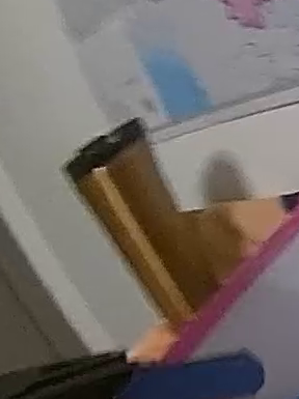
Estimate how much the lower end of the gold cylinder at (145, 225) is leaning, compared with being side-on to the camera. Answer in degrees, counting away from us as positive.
18
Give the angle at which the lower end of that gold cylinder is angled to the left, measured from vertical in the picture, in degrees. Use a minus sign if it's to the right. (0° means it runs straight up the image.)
-30
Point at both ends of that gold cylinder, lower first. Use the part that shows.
(198, 311) and (96, 137)
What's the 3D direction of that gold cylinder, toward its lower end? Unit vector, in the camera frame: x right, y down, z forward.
x=0.51, y=0.82, z=0.27
